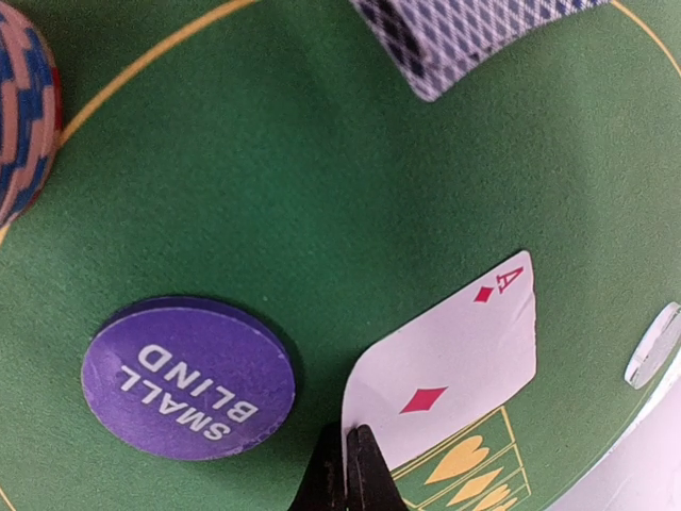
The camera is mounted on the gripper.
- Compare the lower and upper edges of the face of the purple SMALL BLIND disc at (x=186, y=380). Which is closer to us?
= upper
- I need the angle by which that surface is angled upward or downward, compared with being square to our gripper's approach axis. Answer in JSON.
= {"direction": "none", "degrees": 0}
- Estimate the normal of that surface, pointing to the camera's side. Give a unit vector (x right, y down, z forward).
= (0.31, 0.41, -0.86)
